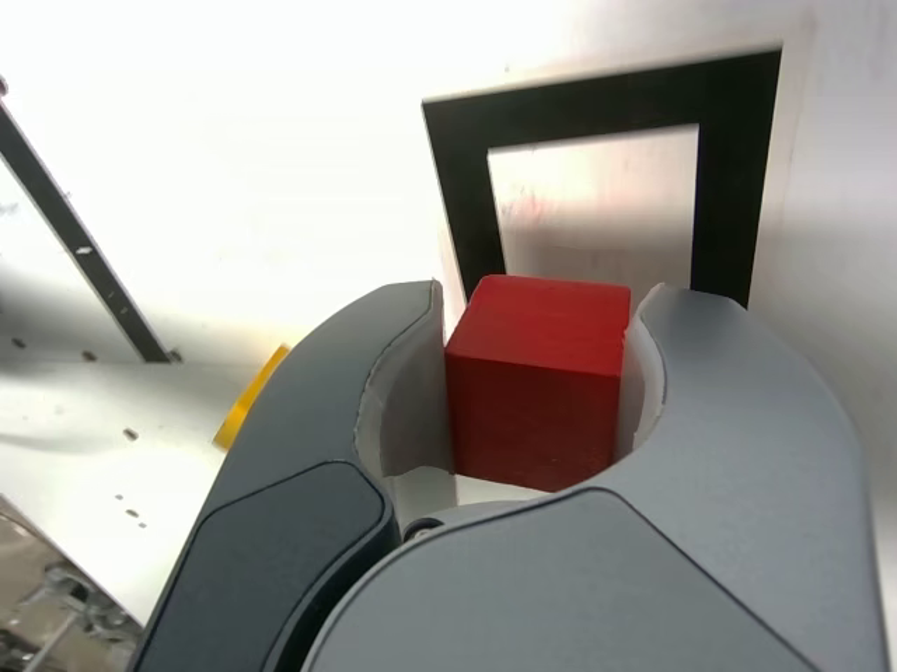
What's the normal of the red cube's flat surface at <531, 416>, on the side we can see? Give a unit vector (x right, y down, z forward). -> x=-0.30, y=0.46, z=-0.83
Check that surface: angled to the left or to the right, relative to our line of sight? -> Left.
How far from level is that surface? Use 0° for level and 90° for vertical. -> 10 degrees.
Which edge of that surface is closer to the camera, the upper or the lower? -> Upper.
